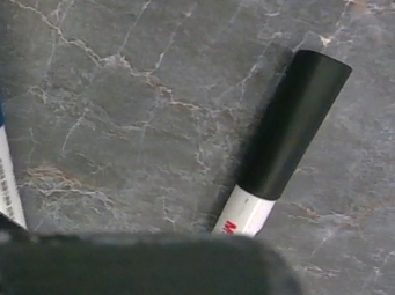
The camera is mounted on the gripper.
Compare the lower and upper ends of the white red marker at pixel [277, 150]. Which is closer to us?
upper
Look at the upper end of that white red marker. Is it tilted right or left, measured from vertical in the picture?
right
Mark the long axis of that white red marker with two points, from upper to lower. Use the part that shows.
[326, 54] and [230, 240]
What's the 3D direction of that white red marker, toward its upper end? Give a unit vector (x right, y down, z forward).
[0.39, -0.90, -0.20]
